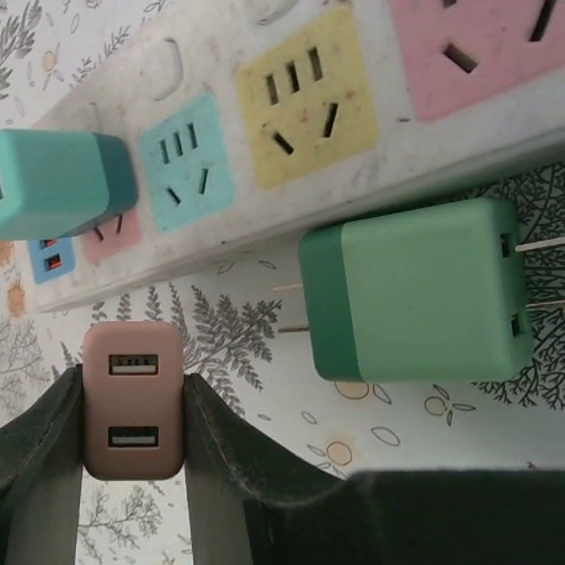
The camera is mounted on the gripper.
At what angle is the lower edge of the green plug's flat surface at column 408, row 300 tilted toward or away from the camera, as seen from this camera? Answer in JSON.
{"direction": "away", "degrees": 7}
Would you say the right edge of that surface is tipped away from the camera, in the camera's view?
No
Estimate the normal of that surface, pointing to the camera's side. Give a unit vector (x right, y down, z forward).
(-0.52, 0.10, -0.85)
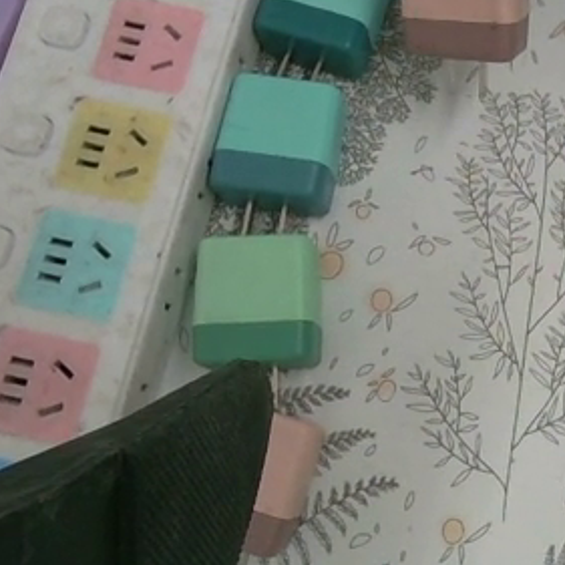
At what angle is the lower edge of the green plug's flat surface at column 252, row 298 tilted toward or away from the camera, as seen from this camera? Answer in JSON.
{"direction": "toward", "degrees": 13}
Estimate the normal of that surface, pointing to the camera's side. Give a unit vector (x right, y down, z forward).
(-0.21, -0.23, -0.95)
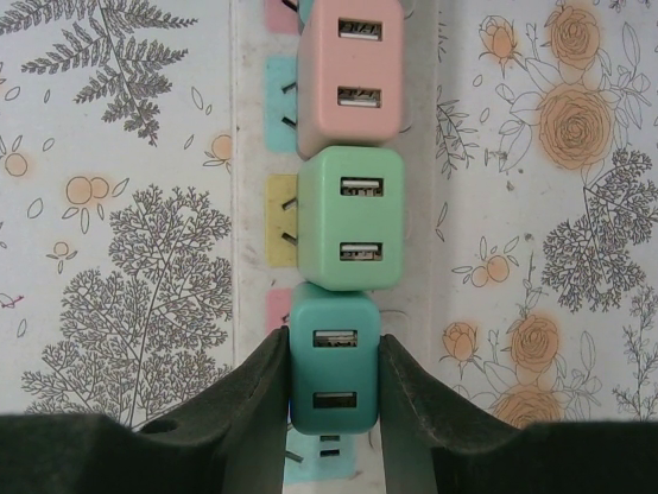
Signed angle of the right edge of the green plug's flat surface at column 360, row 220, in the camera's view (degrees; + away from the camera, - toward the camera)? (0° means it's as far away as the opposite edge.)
12
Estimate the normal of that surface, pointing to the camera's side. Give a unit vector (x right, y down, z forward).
(0.14, 0.01, -0.99)
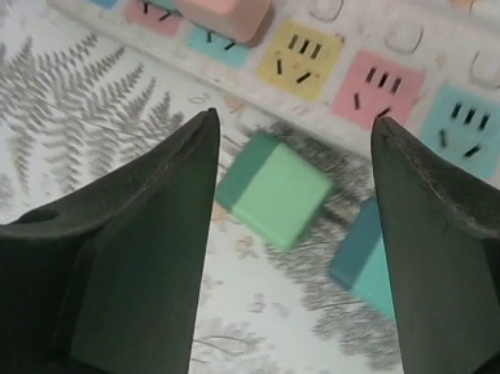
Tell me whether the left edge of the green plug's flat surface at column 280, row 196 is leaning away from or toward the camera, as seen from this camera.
Away
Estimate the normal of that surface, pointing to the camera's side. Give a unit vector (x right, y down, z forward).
(-0.25, -0.05, -0.97)
